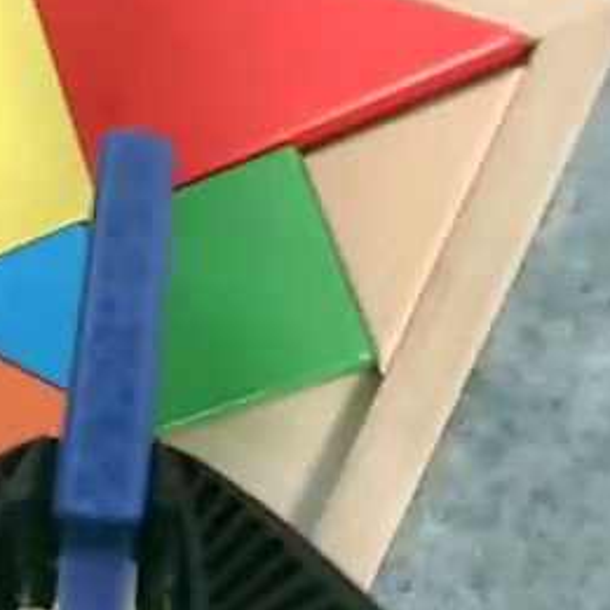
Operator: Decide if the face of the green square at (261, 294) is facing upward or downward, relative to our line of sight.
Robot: Up
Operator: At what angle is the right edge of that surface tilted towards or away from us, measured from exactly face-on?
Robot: 14° towards
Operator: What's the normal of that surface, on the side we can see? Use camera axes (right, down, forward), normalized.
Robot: x=-0.19, y=-0.17, z=-0.97
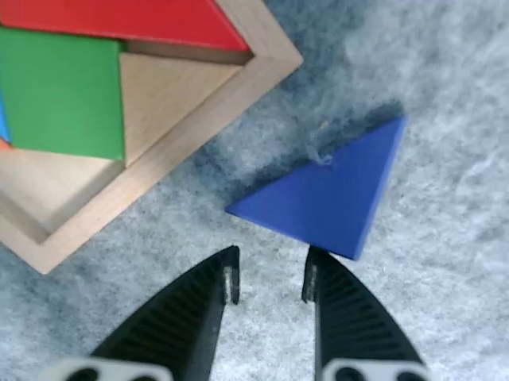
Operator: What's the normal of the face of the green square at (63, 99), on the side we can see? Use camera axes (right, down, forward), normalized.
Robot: x=-0.06, y=0.40, z=-0.92
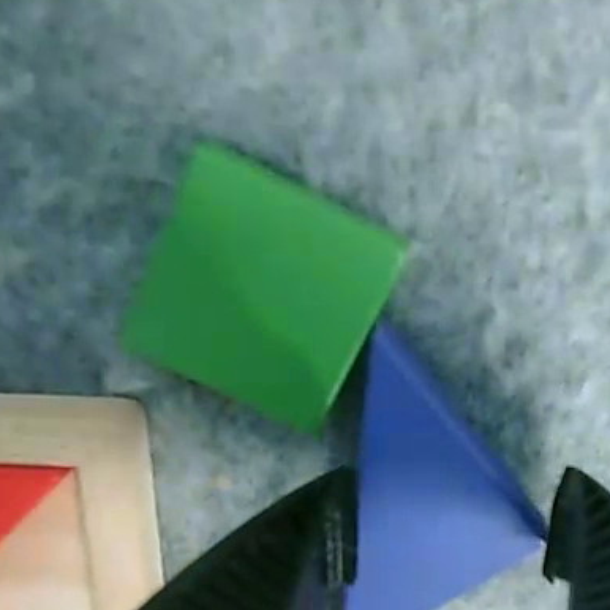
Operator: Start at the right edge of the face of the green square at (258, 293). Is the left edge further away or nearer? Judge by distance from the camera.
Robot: Further away
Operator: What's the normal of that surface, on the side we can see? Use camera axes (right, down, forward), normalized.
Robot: x=-0.17, y=0.21, z=-0.96
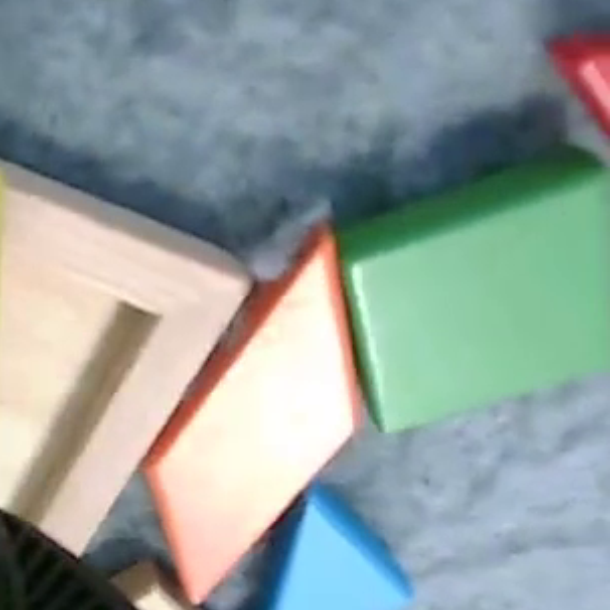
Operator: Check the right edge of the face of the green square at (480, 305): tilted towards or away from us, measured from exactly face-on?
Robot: Away
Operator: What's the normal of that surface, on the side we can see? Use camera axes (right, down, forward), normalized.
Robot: x=0.27, y=0.49, z=-0.83
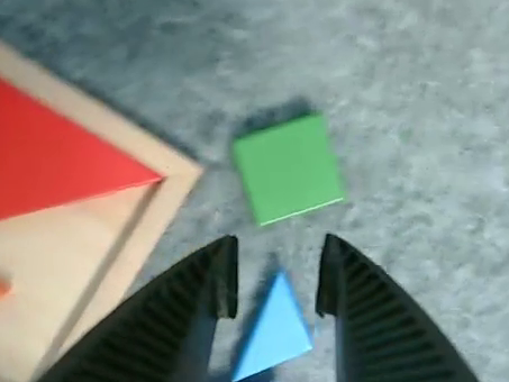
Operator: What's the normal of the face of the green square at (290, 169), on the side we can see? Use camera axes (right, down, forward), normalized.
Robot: x=0.04, y=0.13, z=-0.99
